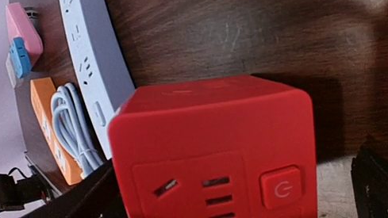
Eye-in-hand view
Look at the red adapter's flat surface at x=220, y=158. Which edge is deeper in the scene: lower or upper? lower
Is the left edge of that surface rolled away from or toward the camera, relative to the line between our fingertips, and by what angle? toward by 14 degrees
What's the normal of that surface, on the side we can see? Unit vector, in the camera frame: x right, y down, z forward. [0.06, 0.18, -0.98]
